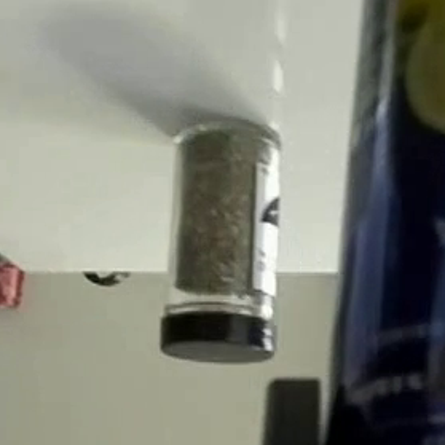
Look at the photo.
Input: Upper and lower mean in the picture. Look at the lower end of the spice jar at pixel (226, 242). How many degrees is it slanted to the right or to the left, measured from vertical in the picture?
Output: Left by 4°.
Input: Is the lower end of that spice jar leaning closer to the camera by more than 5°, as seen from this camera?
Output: Yes.
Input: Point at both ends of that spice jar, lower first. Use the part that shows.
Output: (216, 362) and (235, 121)
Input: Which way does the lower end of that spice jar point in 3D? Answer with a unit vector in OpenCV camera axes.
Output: x=-0.08, y=0.97, z=-0.25
